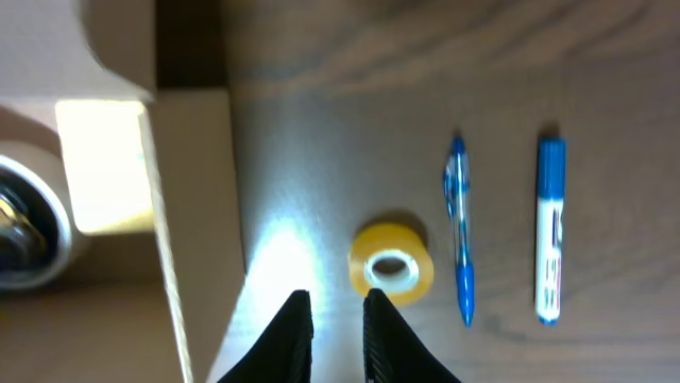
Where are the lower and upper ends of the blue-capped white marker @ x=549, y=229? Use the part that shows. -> x=545, y=324 and x=552, y=138
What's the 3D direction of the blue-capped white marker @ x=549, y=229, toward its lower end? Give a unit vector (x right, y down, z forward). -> [0.16, 0.93, 0.32]
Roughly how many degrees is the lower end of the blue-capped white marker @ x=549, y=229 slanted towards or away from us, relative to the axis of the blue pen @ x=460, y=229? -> 0 degrees
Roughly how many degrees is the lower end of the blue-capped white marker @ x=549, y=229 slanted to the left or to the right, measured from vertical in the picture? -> 2 degrees left
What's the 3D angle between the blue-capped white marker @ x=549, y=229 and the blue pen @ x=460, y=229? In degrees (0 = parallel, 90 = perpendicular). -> 1 degree
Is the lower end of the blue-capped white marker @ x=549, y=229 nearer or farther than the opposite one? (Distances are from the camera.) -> farther
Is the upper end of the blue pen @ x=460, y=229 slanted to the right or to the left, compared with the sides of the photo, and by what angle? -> 5 degrees left
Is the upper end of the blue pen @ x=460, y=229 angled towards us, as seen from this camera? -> yes
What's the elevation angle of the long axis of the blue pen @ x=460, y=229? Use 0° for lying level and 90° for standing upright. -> 2 degrees
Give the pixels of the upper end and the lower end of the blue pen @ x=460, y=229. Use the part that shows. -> x=453, y=138 and x=468, y=326
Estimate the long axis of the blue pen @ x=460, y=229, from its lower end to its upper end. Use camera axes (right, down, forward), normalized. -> [-0.18, -0.93, -0.31]
